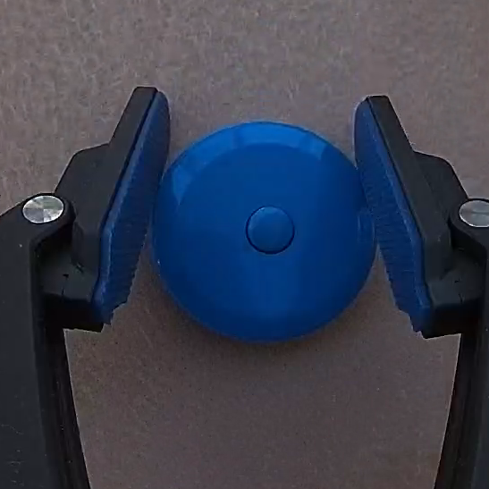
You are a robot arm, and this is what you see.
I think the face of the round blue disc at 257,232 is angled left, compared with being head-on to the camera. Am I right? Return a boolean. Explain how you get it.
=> Normal (right, down, forward): (0.12, 0.06, -0.99)
Result: false
